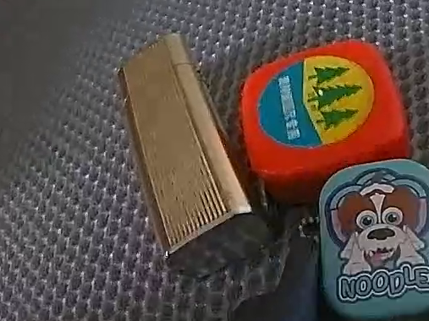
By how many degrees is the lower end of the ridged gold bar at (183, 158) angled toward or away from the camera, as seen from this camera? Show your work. Ends: lower (227, 274); upper (147, 40)
Axis, upper to lower (right, down, forward): [0.29, 0.75, -0.59]
Result: toward the camera by 40 degrees
